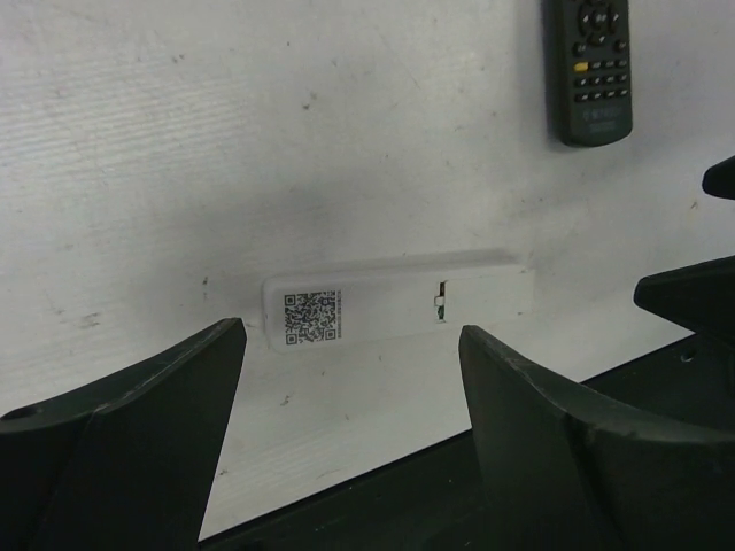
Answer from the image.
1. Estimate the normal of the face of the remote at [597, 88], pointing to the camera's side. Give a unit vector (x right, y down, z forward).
[0.33, 0.14, -0.93]
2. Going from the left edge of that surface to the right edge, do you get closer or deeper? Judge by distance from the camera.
deeper
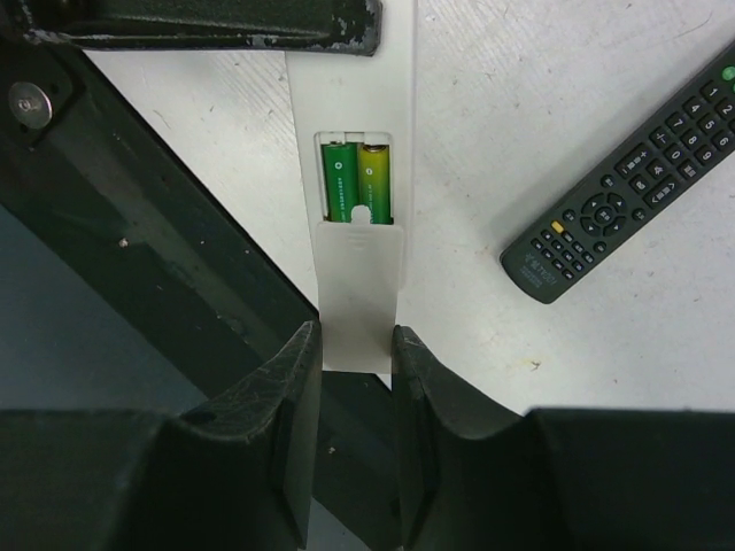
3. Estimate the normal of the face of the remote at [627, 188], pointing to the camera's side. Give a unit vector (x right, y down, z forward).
[-0.14, 0.30, -0.94]
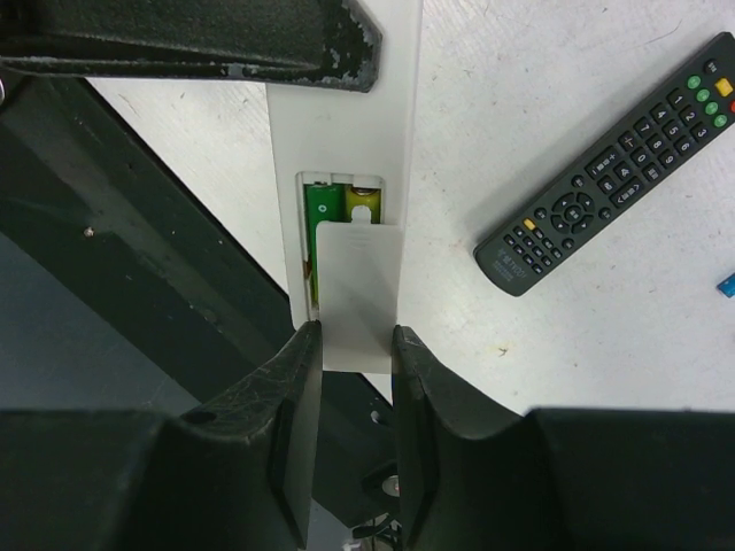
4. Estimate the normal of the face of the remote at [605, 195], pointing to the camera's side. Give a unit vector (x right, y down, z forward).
[-0.02, 0.41, -0.91]
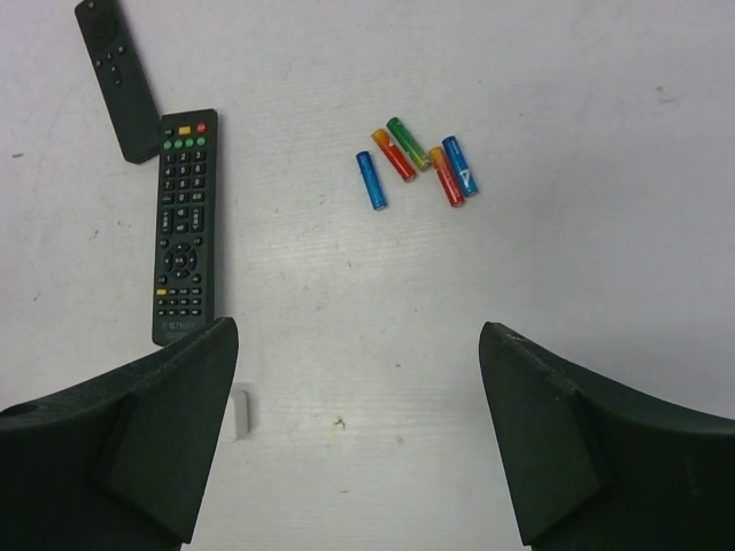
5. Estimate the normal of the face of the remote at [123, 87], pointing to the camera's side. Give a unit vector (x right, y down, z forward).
[-0.27, 0.00, -0.96]
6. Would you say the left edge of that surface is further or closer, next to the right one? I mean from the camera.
further
